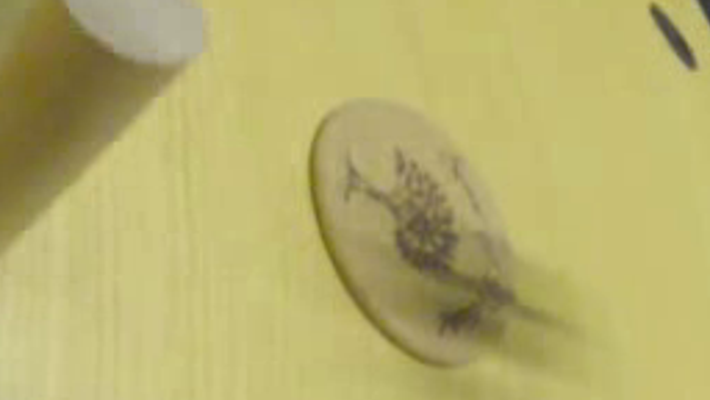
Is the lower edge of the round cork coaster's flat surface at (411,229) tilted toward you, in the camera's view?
Yep.
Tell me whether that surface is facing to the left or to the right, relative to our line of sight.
To the right.
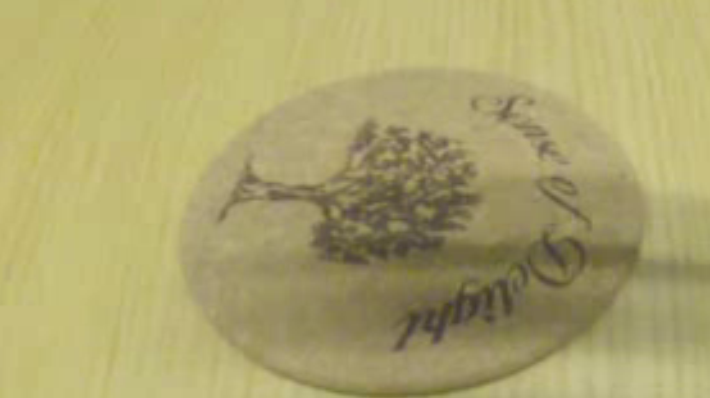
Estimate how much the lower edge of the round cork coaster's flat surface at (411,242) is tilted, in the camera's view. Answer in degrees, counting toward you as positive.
32
